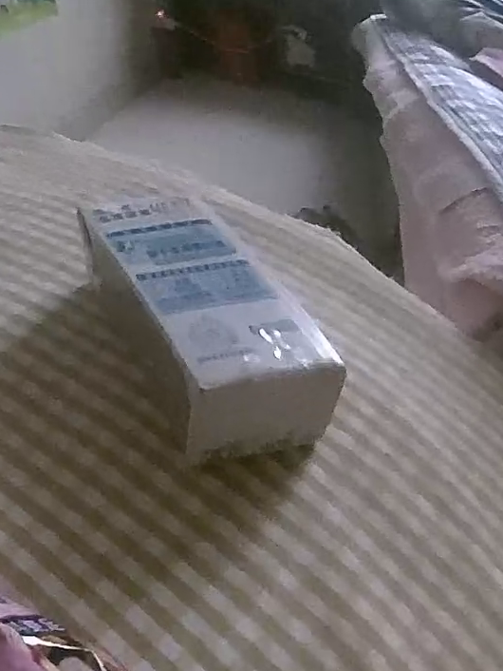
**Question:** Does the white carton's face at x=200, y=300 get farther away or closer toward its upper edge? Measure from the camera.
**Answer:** farther away

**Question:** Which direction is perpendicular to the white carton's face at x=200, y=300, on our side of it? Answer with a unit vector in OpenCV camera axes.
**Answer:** x=0.13, y=-0.74, z=-0.66

